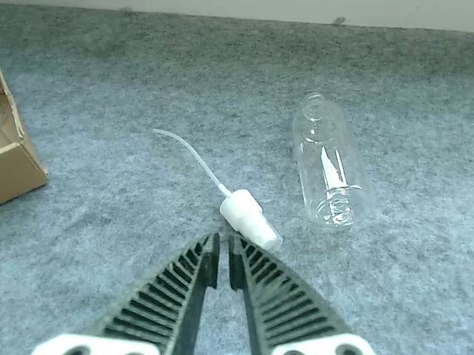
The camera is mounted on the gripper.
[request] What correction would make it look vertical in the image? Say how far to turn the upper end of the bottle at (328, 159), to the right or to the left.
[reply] Turn it right by 13°.
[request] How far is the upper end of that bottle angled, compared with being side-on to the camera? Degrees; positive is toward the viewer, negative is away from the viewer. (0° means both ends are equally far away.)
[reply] -44
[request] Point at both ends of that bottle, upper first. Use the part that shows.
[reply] (313, 92) and (343, 226)
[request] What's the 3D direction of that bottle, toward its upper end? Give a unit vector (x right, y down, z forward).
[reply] x=0.01, y=-0.76, z=0.65
